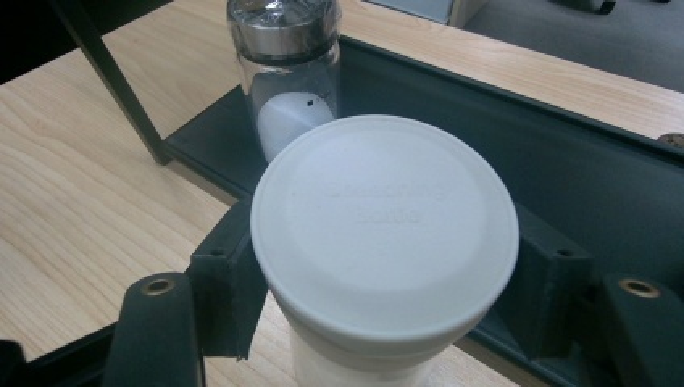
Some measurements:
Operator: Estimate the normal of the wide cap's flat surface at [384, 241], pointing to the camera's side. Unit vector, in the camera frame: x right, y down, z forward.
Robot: x=0.01, y=-0.58, z=-0.81
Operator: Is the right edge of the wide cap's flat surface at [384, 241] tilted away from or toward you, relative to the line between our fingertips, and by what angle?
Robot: 0 degrees
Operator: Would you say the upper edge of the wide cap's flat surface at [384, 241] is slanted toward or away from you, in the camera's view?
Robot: Away
